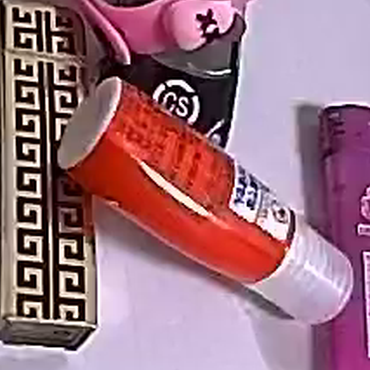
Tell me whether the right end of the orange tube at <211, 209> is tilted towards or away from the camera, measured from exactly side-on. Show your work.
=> Ends: right <344, 308>; left <75, 112>
Axis, left to right (right, down, forward): x=0.74, y=0.52, z=0.43
Result: away
